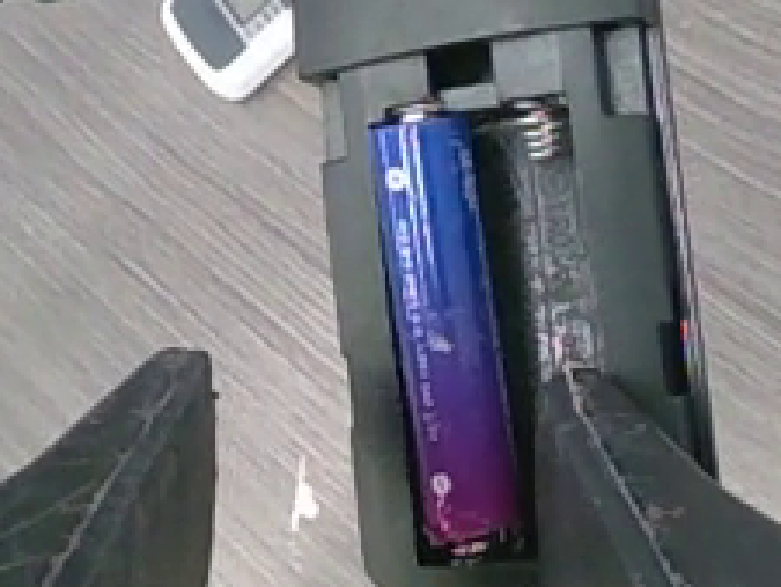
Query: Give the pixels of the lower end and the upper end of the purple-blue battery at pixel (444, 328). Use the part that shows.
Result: (473, 550) and (416, 110)
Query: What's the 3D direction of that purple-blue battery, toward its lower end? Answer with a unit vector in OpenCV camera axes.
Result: x=0.13, y=0.99, z=-0.03
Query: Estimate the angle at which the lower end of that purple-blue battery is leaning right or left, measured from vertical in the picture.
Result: 7° right
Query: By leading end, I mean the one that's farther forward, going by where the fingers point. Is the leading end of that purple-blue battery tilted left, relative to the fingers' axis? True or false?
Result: True
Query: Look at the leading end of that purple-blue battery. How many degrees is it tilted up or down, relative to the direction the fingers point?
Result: 35° up
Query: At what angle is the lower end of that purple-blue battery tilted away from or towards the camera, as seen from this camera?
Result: 0°
